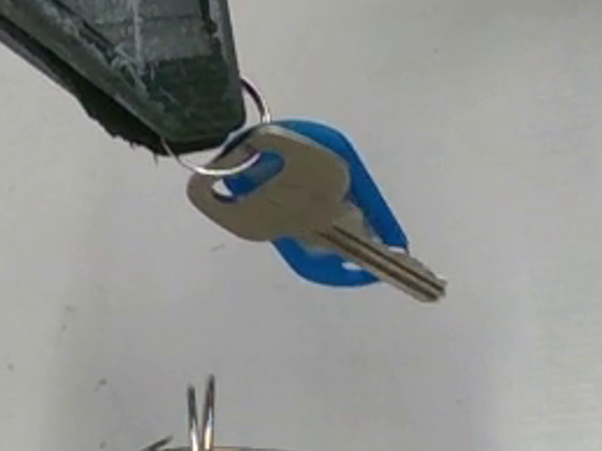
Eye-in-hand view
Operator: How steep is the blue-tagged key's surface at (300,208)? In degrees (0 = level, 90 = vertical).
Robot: 79°
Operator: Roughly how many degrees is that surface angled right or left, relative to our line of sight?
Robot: left by 2°
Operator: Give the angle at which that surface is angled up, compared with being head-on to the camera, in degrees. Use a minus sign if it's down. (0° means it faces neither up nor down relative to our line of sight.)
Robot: -44
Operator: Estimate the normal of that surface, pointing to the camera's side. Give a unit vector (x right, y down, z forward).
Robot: (-0.03, 0.71, -0.70)
